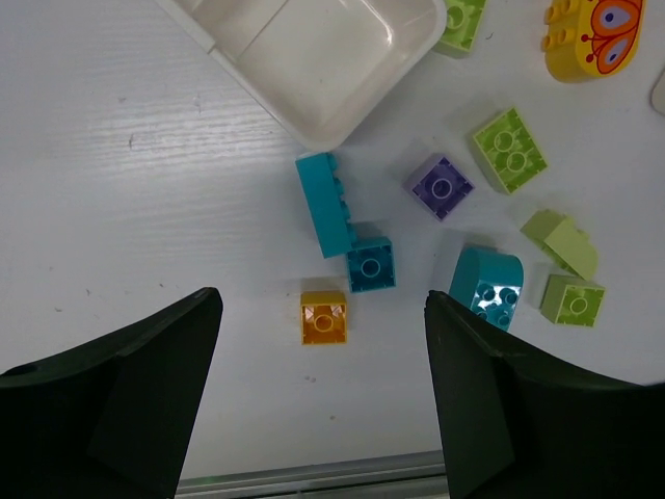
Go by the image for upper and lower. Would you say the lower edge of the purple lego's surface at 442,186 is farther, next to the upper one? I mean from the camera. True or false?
True.
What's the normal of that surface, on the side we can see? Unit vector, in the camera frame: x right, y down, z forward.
(-0.03, 0.33, -0.94)
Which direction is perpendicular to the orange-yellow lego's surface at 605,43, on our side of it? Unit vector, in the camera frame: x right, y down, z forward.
(0.06, 0.26, -0.96)
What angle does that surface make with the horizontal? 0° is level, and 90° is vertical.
1 deg.
